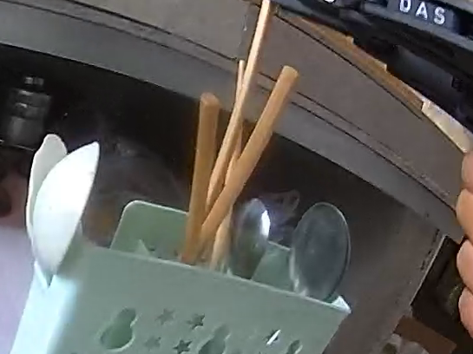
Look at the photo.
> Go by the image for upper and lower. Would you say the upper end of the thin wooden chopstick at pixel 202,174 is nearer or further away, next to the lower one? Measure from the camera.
Nearer
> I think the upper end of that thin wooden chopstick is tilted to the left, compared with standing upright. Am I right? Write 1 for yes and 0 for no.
1
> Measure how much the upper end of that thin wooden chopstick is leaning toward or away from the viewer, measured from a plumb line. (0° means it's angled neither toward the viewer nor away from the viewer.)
32° toward
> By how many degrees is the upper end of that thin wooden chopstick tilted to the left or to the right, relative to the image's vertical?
8° right
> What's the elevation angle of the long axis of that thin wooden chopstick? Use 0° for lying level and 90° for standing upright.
57°
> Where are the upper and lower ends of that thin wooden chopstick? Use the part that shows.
210,93 and 188,254
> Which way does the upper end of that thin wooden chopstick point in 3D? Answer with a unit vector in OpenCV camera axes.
(0.20, -0.71, -0.68)
